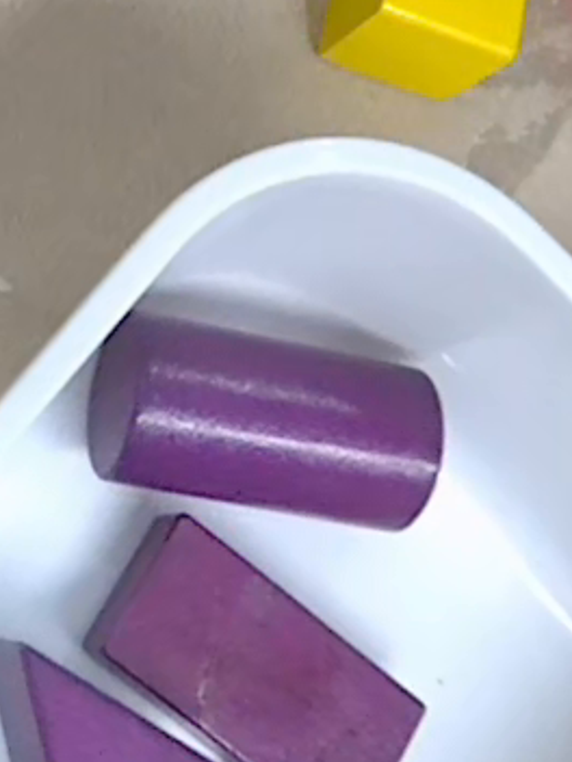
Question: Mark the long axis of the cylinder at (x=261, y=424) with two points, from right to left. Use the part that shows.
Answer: (x=439, y=467) and (x=90, y=383)

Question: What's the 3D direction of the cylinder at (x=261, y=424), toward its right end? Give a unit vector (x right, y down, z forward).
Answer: x=0.91, y=0.21, z=0.37

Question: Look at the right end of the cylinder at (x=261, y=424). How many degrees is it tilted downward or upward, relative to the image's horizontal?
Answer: Downward by 14 degrees

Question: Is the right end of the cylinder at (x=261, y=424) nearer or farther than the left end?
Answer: Farther

